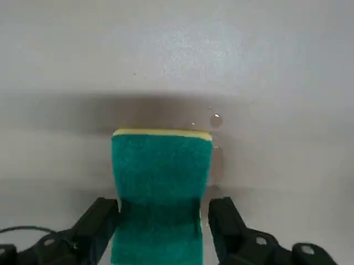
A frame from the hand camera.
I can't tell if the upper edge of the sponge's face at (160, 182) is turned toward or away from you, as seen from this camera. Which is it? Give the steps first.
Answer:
Normal (right, down, forward): [0.02, 0.25, -0.97]
Result: toward
